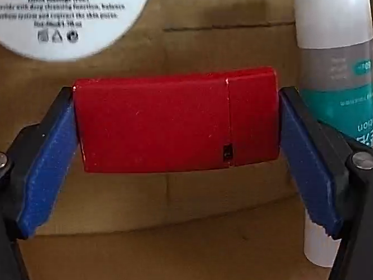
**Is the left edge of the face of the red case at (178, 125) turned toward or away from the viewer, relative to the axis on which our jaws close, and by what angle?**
away from the viewer by 1°

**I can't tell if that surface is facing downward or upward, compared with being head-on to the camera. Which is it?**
downward

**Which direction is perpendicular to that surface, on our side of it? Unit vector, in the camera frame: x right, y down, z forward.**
(0.02, 0.39, -0.92)

